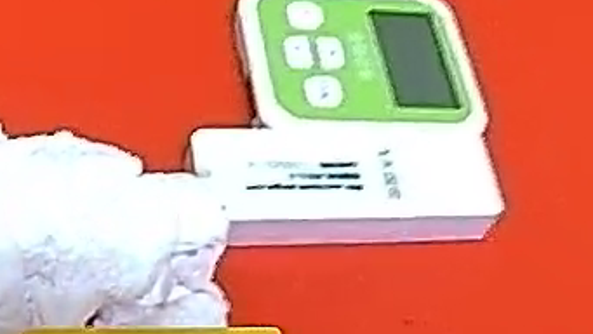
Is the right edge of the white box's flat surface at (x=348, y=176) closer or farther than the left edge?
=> Farther.
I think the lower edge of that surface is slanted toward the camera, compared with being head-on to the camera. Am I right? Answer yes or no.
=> Yes.
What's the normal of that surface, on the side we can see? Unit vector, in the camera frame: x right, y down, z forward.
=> [0.23, -0.56, -0.79]
